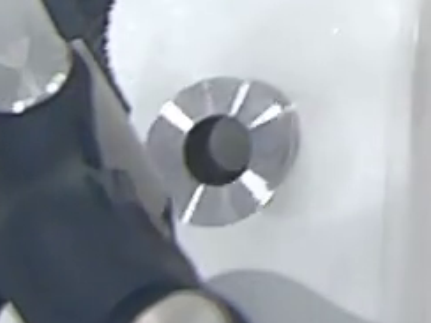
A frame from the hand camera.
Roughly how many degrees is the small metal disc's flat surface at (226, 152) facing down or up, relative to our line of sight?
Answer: down by 4°
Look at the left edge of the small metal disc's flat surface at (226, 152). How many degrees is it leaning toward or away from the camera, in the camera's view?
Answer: away by 12°
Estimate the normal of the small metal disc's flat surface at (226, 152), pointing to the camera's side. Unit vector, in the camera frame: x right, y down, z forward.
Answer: x=-0.22, y=0.07, z=-0.97
